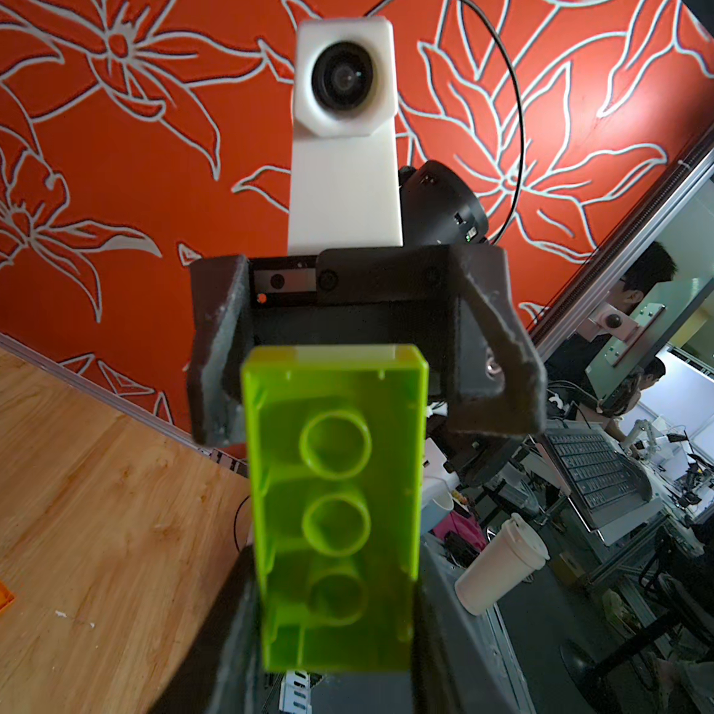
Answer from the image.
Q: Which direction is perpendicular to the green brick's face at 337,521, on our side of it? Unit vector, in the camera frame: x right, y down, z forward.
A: (0.06, 0.25, -0.97)
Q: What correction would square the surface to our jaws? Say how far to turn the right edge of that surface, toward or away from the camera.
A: 0°.
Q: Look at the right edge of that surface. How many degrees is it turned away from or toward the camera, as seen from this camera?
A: 1° away.
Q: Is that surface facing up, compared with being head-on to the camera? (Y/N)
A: N
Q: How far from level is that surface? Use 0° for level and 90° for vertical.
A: 81°.
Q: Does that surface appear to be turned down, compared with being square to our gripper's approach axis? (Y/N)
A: N
